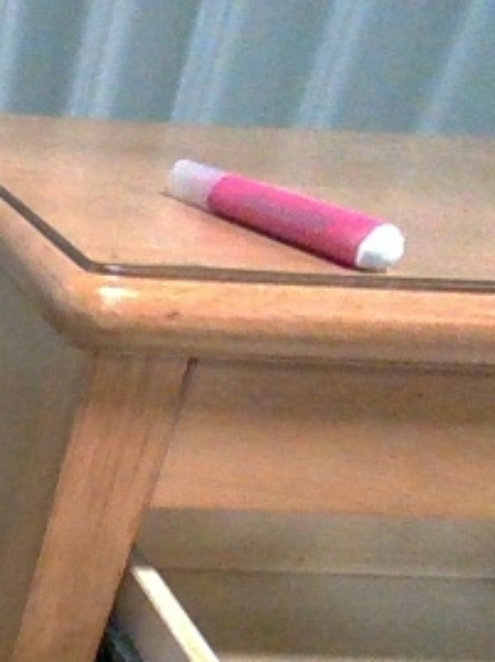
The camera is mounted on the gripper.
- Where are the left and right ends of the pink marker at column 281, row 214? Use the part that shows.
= column 169, row 174 and column 401, row 257
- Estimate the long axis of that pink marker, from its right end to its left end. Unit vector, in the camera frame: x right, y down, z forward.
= [-0.54, -0.34, 0.77]
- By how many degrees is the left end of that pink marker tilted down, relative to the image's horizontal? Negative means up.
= -20
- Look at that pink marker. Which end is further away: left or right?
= left
